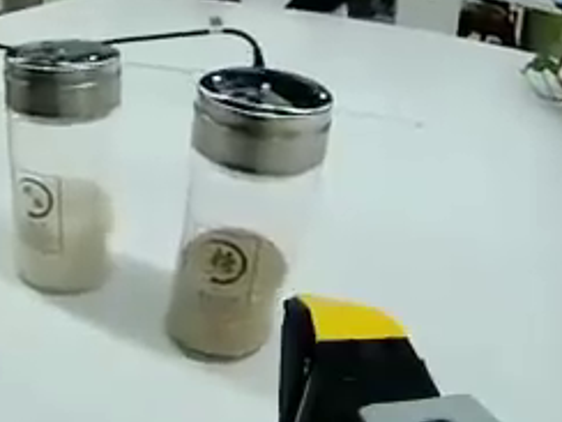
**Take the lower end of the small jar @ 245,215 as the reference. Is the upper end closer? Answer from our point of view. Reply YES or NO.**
YES

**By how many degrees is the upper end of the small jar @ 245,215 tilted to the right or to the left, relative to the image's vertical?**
To the right by 14°

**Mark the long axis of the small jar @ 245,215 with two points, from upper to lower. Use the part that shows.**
274,69 and 201,356

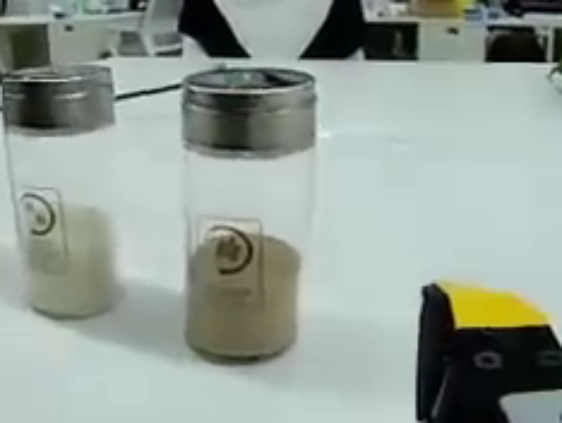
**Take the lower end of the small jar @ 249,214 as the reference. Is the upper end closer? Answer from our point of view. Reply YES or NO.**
YES

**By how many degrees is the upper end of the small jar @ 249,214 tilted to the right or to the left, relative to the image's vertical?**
To the right by 1°

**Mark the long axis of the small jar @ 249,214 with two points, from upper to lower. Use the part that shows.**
248,68 and 245,359

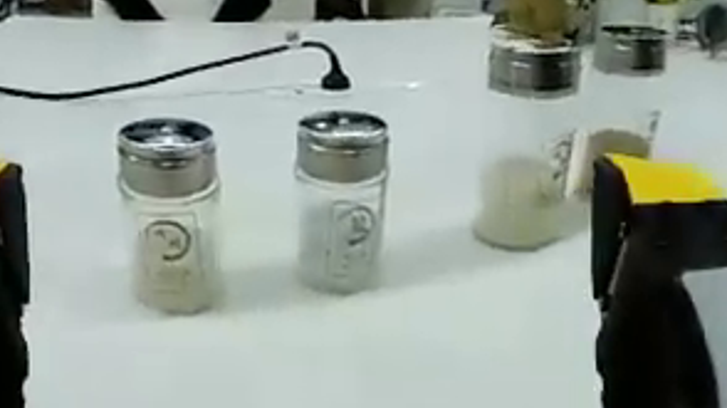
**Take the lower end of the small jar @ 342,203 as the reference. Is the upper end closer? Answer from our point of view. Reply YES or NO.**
YES

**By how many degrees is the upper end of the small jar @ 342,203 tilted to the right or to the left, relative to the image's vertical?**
To the right by 1°

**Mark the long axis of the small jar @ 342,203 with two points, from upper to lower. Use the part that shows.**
342,111 and 340,293

